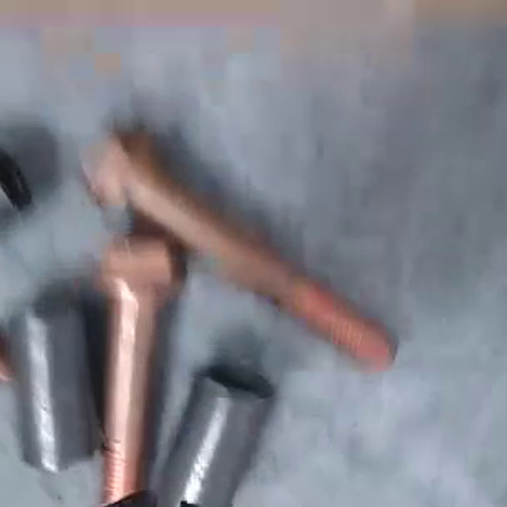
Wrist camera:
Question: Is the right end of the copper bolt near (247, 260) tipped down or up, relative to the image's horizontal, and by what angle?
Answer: Down by 35°.

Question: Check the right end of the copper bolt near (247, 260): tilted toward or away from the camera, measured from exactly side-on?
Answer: Away.

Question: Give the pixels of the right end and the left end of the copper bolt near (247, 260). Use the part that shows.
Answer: (393, 361) and (97, 155)

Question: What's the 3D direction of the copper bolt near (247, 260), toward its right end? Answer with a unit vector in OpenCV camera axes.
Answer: x=0.81, y=0.56, z=0.18

